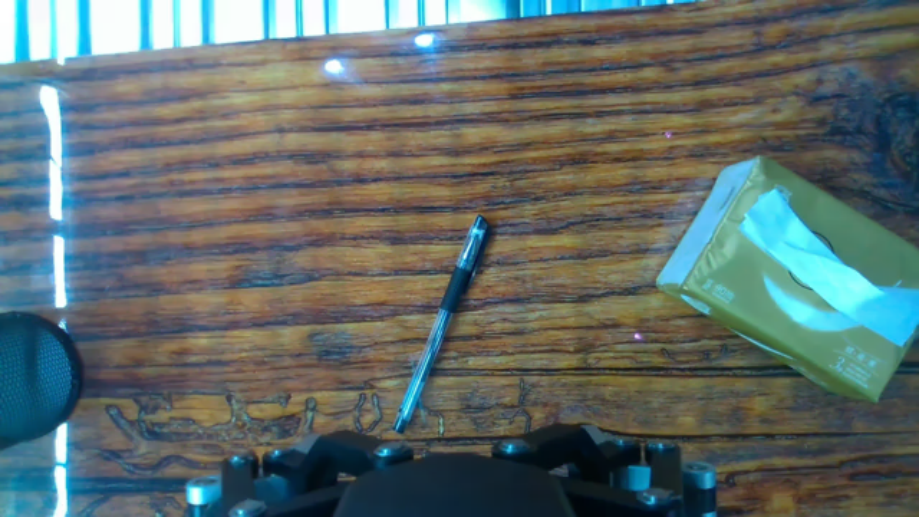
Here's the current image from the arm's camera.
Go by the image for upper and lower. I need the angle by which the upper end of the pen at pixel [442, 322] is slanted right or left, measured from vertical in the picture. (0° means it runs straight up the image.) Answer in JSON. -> {"direction": "right", "degrees": 23}
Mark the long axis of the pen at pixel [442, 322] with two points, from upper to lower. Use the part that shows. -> [486, 218] and [397, 431]
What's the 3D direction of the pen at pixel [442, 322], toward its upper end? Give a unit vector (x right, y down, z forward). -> (0.38, -0.92, -0.05)
